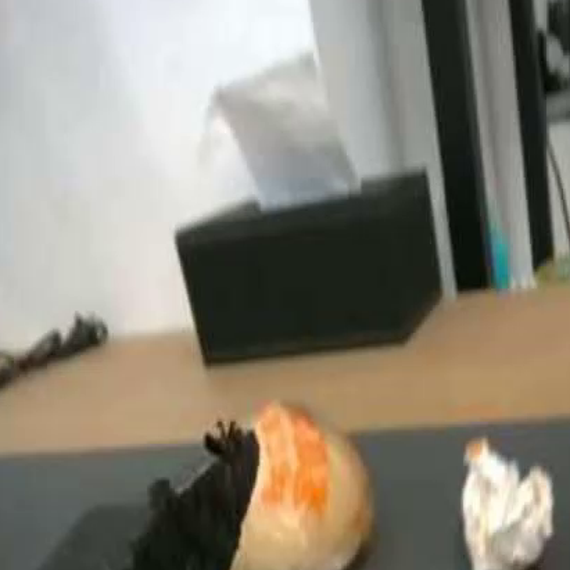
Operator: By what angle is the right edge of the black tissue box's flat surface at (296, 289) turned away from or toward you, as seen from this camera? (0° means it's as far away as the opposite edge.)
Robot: Toward me by 28°
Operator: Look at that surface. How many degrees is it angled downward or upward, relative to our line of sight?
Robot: Downward by 18°
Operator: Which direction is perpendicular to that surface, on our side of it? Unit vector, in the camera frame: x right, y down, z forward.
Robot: (-0.47, 0.27, -0.84)
